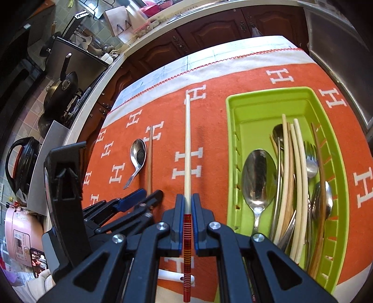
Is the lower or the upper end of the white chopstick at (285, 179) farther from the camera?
upper
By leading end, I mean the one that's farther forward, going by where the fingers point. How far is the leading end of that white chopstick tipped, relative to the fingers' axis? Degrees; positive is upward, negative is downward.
60
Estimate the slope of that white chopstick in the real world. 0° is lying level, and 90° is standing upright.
4 degrees
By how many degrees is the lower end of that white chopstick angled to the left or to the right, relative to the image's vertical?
4 degrees left
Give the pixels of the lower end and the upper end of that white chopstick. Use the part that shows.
(275, 244) and (283, 114)
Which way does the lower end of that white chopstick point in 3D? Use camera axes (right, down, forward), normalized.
[-0.22, 0.92, -0.32]
